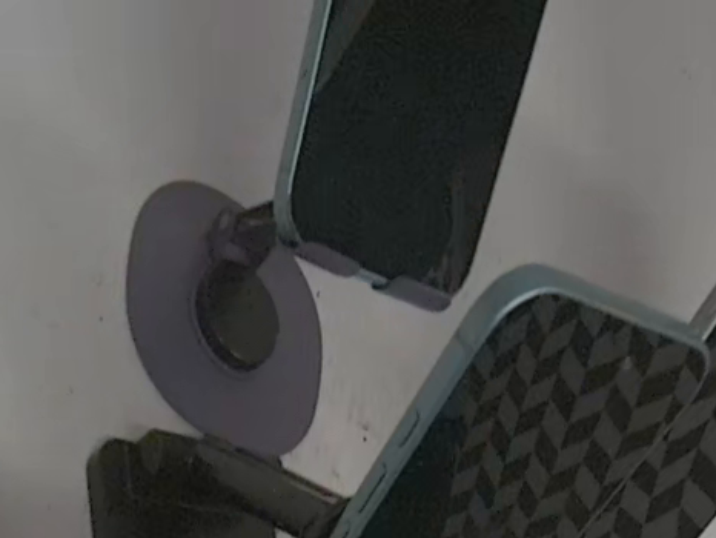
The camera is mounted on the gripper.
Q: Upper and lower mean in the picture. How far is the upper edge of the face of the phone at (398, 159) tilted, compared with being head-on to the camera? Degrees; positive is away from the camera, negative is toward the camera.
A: -2
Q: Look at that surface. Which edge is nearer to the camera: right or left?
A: left
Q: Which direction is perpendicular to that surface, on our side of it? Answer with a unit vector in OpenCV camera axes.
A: x=0.59, y=0.07, z=-0.80
